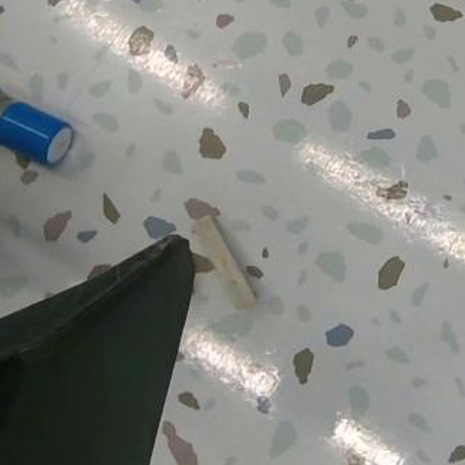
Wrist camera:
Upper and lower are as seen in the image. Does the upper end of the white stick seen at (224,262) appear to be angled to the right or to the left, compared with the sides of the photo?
To the left.
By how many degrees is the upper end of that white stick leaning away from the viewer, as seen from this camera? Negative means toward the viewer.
3
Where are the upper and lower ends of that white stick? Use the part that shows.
(200,219) and (247,307)
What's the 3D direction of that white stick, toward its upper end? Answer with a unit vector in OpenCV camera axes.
(-0.47, -0.88, 0.09)
